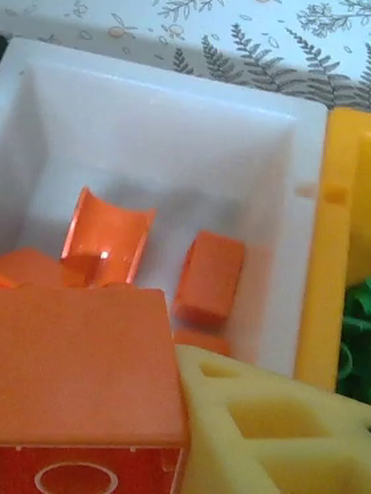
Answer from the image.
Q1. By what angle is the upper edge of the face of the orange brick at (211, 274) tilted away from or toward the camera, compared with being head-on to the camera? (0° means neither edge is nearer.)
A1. 14° away

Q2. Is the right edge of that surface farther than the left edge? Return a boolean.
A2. true

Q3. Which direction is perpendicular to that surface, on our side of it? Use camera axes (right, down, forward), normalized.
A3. (0.16, -0.28, -0.95)

